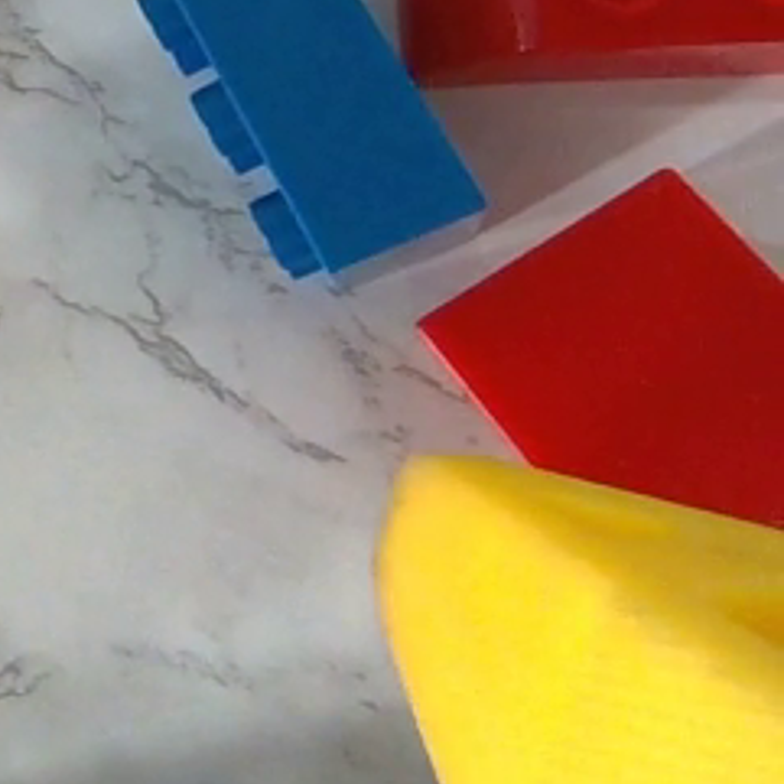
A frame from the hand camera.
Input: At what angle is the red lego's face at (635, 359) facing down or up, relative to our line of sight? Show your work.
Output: Normal (right, down, forward): x=-0.01, y=-0.03, z=-1.00
Result: Up by 4°
